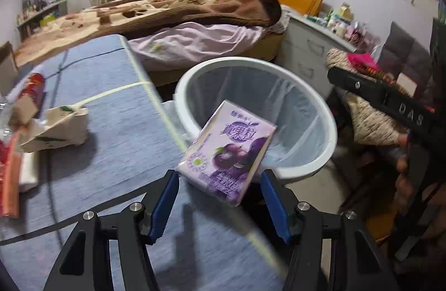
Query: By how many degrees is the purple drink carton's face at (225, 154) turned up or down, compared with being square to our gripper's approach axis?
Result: up by 43 degrees
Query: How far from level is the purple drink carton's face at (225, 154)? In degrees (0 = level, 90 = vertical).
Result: 13 degrees
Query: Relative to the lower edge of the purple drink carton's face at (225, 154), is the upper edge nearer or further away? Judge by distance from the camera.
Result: further away
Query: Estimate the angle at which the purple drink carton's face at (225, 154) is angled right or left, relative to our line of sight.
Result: right by 6 degrees
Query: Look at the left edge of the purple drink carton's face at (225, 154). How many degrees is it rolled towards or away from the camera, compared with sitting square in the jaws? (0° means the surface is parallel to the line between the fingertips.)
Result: towards by 4 degrees
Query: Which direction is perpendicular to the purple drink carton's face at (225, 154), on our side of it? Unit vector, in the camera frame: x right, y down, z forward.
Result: (0.09, -0.38, -0.92)
